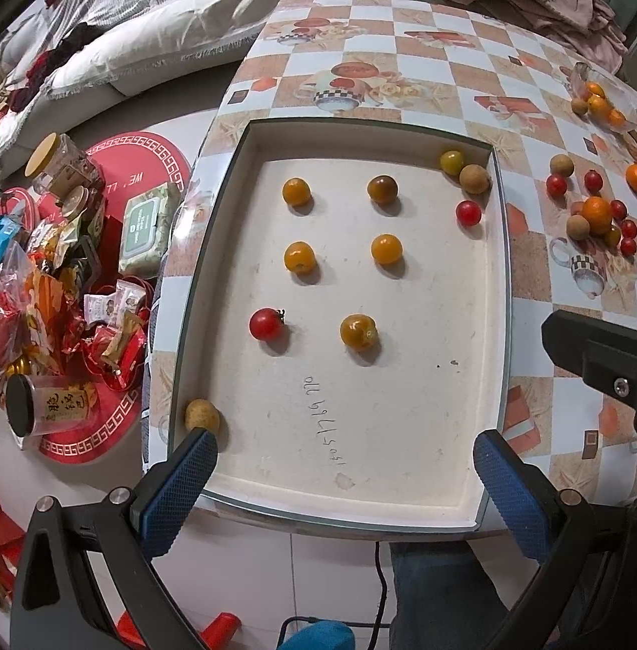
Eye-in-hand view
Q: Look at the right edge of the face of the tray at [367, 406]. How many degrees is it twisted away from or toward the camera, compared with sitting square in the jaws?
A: toward the camera by 3°
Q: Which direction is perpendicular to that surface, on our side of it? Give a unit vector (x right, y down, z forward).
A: x=-0.11, y=-0.19, z=-0.98
